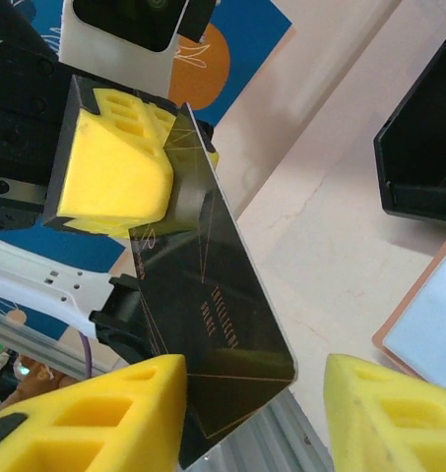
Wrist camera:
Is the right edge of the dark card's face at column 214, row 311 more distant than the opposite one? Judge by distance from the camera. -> no
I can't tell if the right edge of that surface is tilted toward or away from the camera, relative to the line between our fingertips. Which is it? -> toward
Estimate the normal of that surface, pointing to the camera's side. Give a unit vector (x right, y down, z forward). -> [-0.75, -0.13, -0.65]
